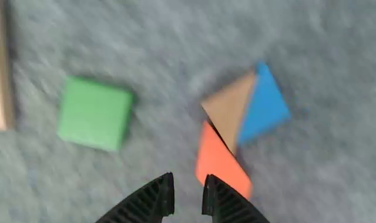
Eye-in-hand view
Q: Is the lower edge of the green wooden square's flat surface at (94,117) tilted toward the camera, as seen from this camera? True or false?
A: False
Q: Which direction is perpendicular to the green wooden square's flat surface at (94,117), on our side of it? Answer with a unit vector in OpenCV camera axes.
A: (-0.01, 0.16, -0.99)
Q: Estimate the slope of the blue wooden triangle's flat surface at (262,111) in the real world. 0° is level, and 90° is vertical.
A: 1°
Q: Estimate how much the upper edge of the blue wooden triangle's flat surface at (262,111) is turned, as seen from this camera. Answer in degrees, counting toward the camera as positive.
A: 12
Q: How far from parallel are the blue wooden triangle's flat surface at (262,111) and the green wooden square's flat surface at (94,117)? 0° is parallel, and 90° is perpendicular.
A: 3°
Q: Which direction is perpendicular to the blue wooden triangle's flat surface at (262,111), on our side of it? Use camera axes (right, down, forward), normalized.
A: (0.02, 0.19, -0.98)
